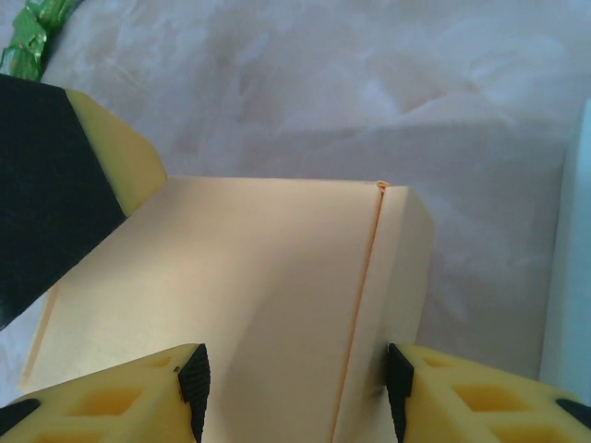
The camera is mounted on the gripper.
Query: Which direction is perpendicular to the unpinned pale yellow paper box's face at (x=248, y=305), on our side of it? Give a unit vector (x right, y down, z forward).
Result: [-0.43, -0.25, -0.86]
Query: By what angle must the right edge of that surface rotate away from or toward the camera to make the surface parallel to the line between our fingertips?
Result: turn it away from the camera by 26 degrees
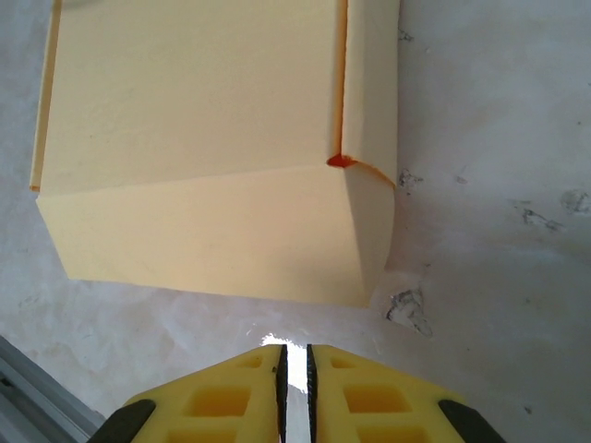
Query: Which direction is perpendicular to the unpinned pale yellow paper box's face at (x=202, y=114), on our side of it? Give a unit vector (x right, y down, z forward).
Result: [-0.48, -0.13, -0.87]
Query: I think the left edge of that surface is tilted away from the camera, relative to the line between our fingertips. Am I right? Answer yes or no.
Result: yes
